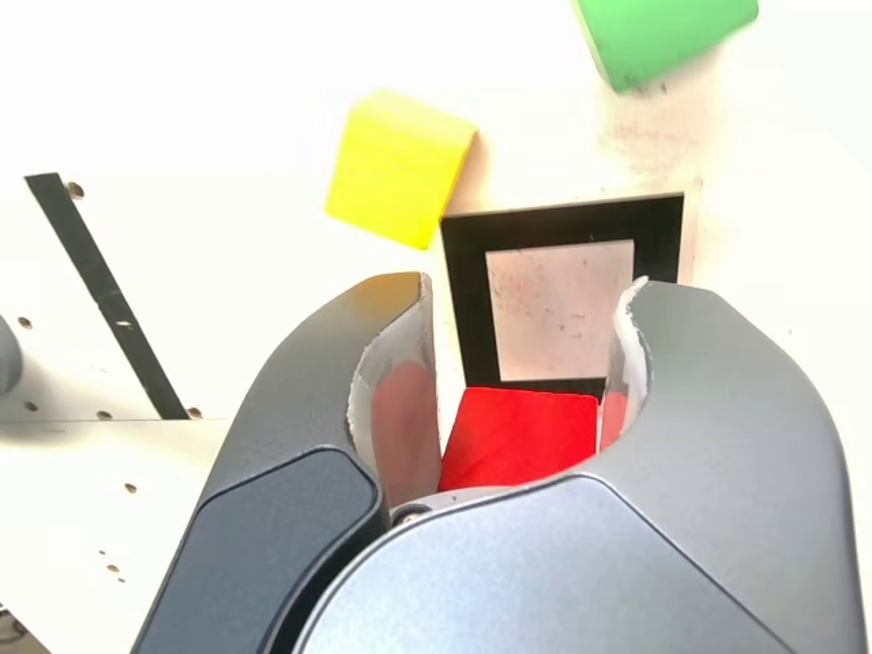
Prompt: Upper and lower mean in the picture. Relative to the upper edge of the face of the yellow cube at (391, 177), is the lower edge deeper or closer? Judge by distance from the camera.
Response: deeper

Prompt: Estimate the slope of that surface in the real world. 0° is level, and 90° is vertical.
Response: 1°

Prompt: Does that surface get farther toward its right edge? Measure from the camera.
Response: nope

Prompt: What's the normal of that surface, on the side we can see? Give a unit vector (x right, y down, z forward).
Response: x=-0.15, y=0.52, z=-0.84

